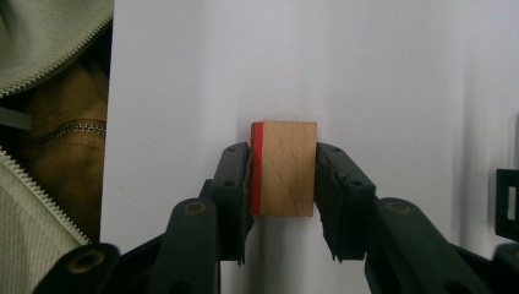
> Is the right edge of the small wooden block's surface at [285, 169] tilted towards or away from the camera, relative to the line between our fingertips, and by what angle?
2 degrees towards
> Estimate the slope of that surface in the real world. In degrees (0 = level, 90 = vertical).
0 degrees
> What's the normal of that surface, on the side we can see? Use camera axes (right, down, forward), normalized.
[-0.03, 0.01, -1.00]
